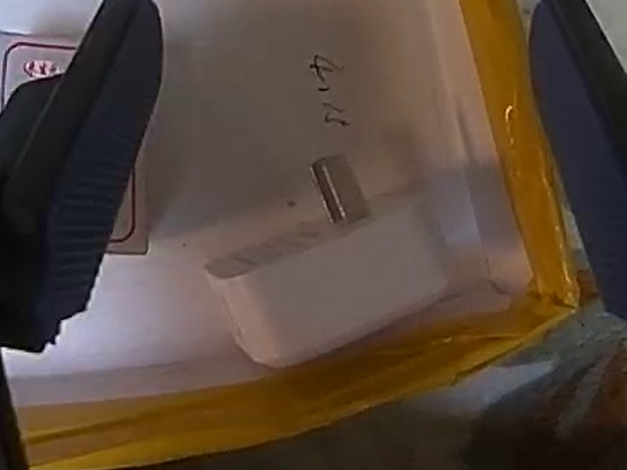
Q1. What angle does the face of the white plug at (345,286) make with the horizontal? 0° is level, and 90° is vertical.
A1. 3°

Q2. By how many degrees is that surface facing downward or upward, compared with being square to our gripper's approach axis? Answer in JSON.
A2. {"direction": "up", "degrees": 42}

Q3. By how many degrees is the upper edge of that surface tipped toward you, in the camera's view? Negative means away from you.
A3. 9

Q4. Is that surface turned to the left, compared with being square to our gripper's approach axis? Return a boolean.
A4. false

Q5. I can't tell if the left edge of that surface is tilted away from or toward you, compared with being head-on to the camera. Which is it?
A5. toward

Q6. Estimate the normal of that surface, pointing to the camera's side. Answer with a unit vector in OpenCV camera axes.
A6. x=0.23, y=0.09, z=-0.97

